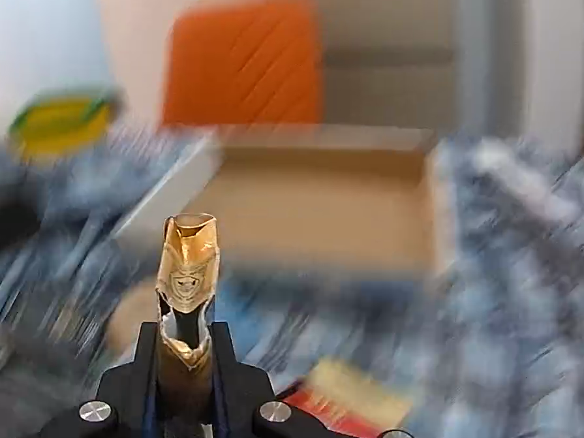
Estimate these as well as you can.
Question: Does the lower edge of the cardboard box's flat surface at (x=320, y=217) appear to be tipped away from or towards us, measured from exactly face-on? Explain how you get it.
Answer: Normal (right, down, forward): x=-0.06, y=-0.82, z=-0.57
Result: towards

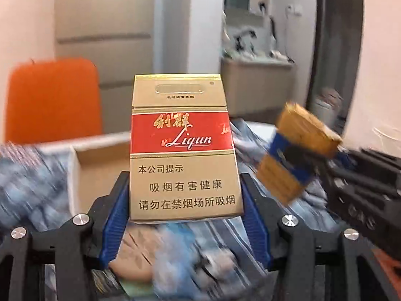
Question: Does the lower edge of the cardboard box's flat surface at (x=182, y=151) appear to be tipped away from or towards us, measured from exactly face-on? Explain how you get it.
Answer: Normal (right, down, forward): x=0.11, y=-0.38, z=-0.92
Result: towards

